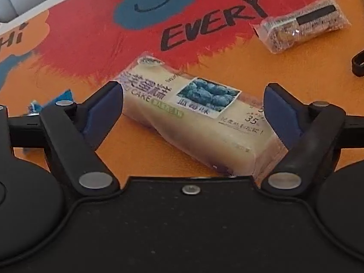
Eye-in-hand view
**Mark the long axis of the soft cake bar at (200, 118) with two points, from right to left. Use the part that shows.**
(282, 160) and (120, 72)

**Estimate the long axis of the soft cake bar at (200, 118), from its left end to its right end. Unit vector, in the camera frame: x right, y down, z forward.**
(0.72, 0.46, -0.51)

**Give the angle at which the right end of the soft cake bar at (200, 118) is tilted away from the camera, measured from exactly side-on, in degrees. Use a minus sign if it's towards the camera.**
-33

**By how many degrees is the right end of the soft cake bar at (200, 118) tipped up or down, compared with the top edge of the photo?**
29° down.

